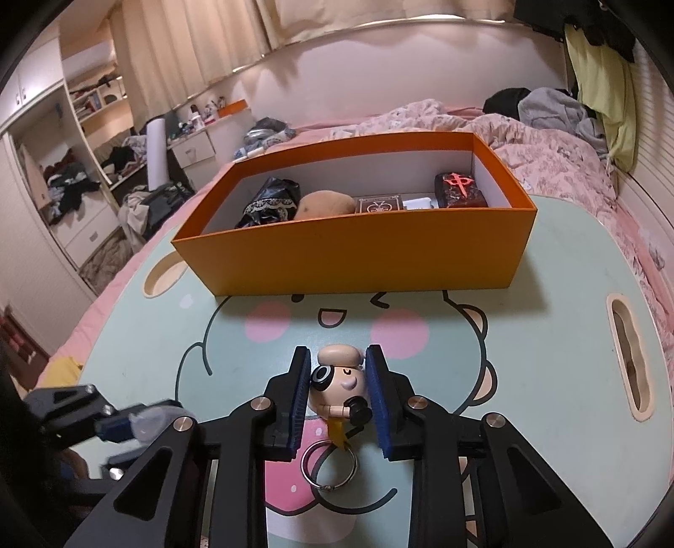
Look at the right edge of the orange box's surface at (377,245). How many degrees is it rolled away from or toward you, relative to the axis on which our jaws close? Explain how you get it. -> Normal (right, down, forward): x=-0.11, y=0.78, z=-0.62
Line between the fingertips: x=1.00, y=0.00, z=0.00
Result: 7 degrees toward me
